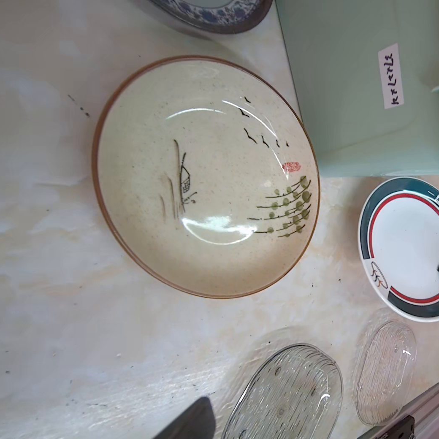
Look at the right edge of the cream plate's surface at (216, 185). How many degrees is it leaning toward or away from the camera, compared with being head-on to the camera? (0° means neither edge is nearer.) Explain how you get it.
Normal (right, down, forward): [0.34, 0.00, -0.94]
Result: Away from the camera by 20°.

